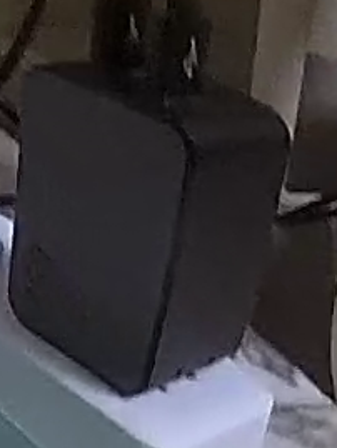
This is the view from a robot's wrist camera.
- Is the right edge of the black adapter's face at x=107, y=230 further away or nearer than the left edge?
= nearer
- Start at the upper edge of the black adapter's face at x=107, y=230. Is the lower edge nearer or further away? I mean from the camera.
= further away
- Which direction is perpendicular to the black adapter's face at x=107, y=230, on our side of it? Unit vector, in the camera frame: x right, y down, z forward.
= (-0.57, 0.23, -0.79)
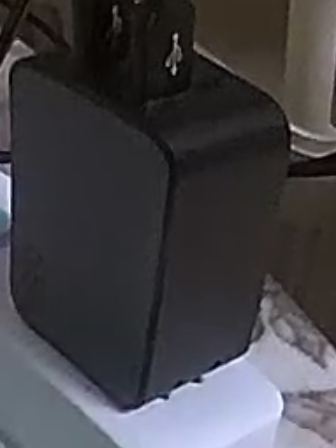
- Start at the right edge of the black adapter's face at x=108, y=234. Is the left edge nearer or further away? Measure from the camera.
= further away
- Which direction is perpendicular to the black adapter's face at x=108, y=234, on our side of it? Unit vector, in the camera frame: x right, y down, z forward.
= (-0.65, 0.32, -0.69)
